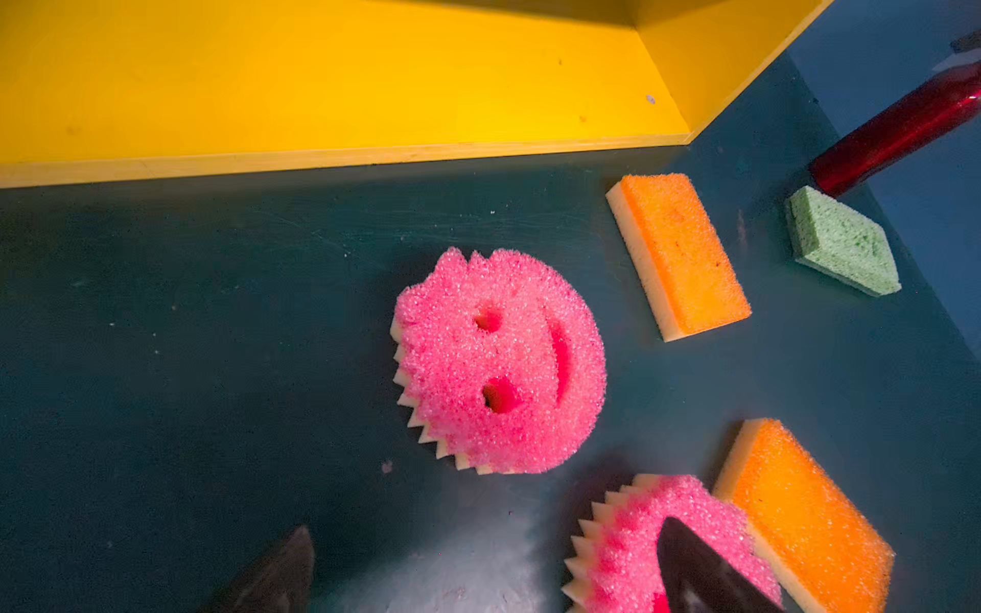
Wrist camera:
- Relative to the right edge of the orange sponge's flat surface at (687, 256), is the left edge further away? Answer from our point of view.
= No
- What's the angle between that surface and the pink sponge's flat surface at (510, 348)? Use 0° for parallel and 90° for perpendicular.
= 0 degrees
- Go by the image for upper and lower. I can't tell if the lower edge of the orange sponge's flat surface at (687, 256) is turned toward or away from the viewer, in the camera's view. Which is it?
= Toward
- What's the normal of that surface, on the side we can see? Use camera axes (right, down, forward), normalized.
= (0.33, -0.37, -0.87)
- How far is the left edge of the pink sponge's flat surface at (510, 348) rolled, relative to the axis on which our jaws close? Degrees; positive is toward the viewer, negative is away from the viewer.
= 17
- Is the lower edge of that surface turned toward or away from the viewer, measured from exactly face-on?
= Toward
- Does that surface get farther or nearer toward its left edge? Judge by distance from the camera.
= Nearer
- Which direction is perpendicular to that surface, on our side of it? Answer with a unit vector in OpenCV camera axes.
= (0.33, -0.37, -0.87)
